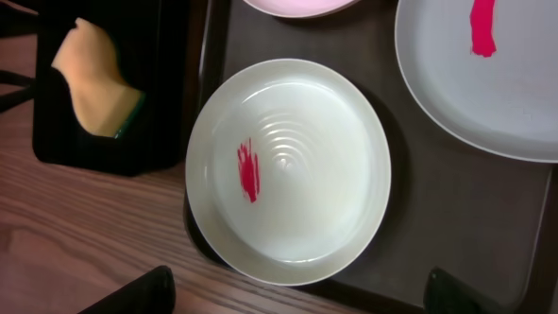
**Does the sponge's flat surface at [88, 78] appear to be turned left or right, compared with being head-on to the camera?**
left

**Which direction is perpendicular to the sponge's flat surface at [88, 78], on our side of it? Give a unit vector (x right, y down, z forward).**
[-0.42, -0.03, -0.91]

